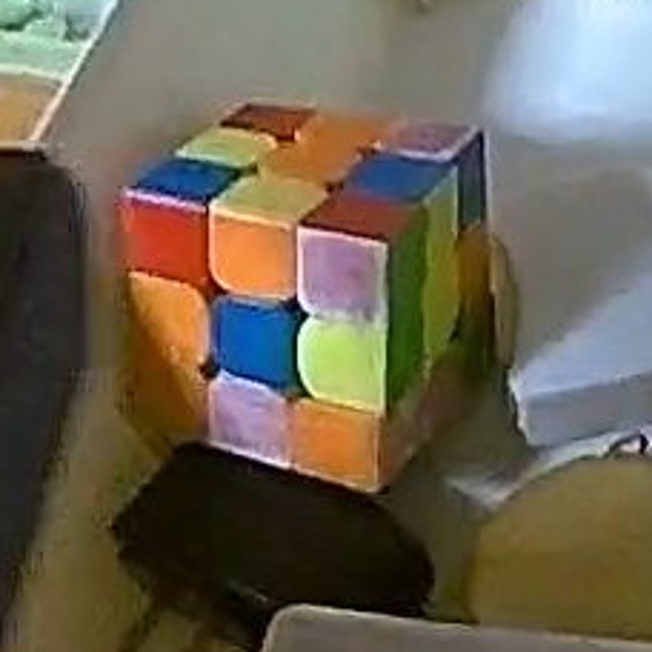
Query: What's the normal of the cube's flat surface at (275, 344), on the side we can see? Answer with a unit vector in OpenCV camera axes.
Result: [-0.43, 0.43, -0.79]
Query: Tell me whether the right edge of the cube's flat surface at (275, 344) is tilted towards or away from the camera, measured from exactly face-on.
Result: Towards the camera.
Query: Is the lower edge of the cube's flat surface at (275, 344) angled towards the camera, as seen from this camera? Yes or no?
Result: No.
